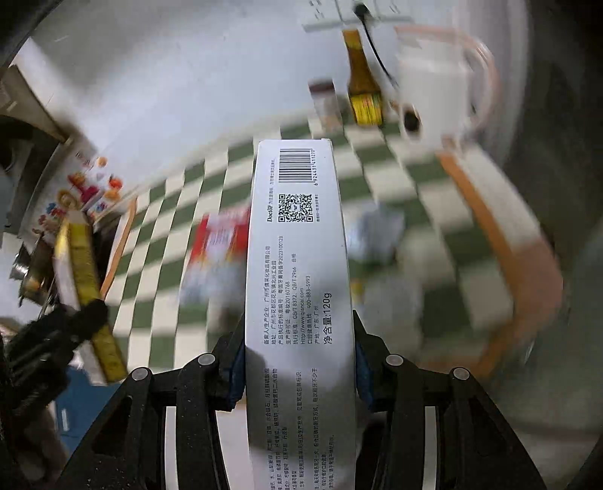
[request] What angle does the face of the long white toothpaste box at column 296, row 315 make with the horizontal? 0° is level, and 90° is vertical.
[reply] 19°.
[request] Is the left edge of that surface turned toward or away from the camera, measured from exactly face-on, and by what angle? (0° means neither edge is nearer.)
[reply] 0°.
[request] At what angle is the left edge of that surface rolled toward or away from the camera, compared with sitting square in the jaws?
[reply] Toward the camera by 1°.
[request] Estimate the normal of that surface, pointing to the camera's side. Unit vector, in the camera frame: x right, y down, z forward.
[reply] (0.02, -0.41, -0.91)
